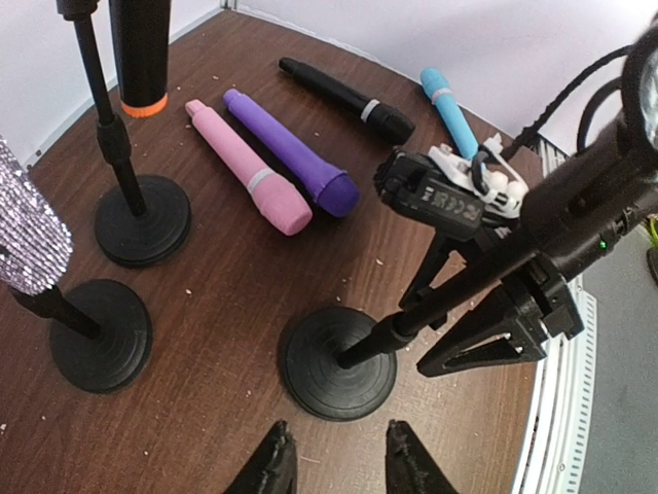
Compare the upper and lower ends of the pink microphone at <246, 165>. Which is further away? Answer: upper
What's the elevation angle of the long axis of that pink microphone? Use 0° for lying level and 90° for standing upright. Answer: 5 degrees
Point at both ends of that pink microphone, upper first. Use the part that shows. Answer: <188, 101> and <303, 228>
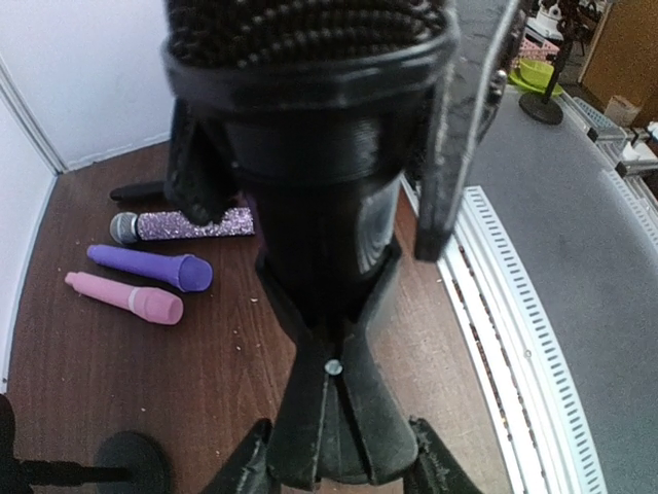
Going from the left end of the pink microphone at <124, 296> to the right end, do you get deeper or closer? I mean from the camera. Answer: closer
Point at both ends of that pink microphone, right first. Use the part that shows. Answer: <182, 313> and <65, 276>
